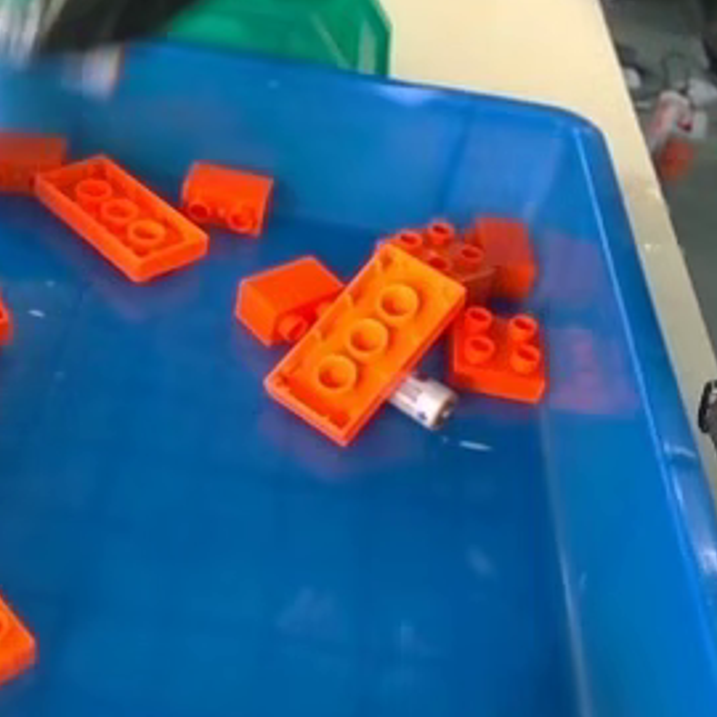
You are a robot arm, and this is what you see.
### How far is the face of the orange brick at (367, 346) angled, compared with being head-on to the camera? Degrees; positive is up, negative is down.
28

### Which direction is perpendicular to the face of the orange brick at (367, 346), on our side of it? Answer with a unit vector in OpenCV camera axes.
(0.02, -0.46, -0.89)

